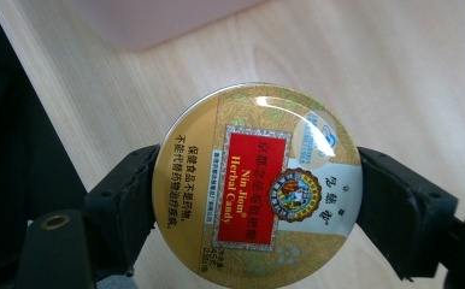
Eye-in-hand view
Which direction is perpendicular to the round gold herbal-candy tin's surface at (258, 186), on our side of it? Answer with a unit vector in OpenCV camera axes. (0.03, 0.12, -0.99)
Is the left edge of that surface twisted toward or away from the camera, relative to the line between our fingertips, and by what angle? 1 degree toward
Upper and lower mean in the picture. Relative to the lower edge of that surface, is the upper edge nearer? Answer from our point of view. Yes
